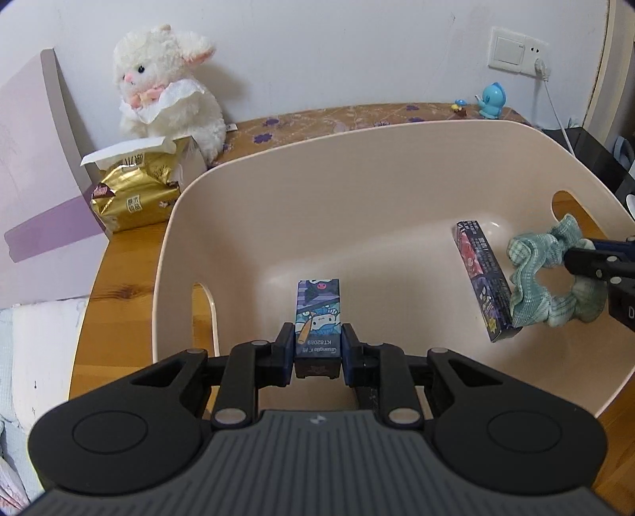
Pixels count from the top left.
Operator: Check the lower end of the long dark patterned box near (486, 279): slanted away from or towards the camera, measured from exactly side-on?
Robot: towards the camera
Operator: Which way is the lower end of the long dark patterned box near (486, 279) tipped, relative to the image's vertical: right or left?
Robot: right
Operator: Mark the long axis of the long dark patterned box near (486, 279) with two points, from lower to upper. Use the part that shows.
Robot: (504, 339) and (463, 220)
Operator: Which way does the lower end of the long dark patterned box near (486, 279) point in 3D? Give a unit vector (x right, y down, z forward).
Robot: (0.04, 0.82, -0.58)
